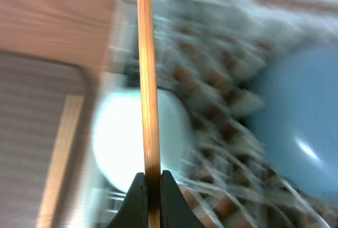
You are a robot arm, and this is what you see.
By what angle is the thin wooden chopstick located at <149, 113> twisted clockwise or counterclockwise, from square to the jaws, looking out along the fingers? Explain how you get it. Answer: Ends: upper <144, 0>; lower <155, 227>
Axis, lower to upper (right, down, forward): x=-0.05, y=-1.00, z=0.00
Fingers: x=-0.05, y=-0.42, z=0.91
Result: counterclockwise by 3 degrees
